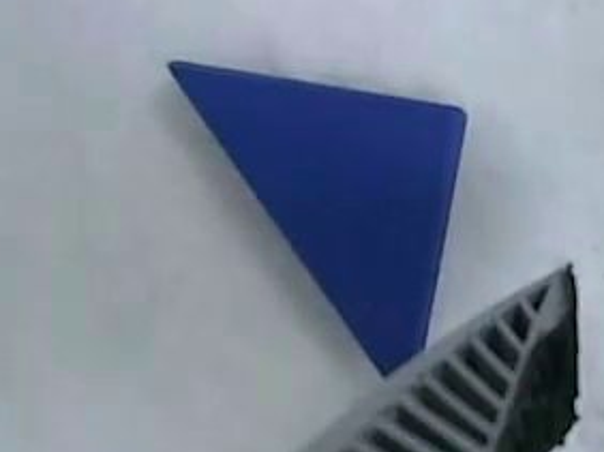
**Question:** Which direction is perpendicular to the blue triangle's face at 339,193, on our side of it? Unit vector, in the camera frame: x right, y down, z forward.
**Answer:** (-0.28, 0.04, -0.96)

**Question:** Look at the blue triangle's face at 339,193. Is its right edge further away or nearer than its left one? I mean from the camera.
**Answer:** Nearer.

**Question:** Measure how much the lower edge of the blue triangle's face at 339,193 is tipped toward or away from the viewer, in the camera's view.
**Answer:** Away by 1 degree.

